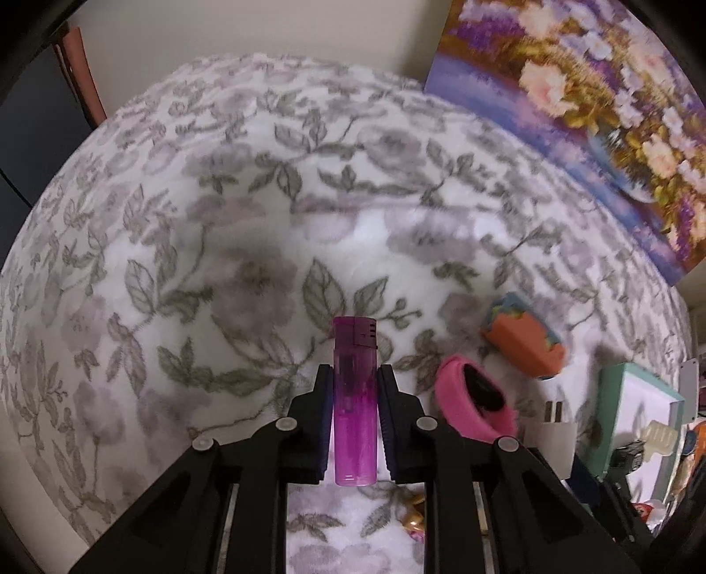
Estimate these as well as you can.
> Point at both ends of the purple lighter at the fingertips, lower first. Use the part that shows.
353,485 and 358,316
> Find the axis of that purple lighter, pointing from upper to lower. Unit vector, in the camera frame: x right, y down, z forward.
x=-0.02, y=0.95, z=-0.31
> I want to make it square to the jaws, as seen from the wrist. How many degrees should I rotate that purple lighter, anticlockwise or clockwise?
turn it anticlockwise by 1 deg
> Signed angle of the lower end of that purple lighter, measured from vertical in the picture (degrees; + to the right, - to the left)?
-1
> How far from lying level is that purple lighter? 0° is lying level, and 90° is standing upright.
4 deg
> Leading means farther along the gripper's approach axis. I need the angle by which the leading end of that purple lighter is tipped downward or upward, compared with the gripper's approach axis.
upward by 60 deg
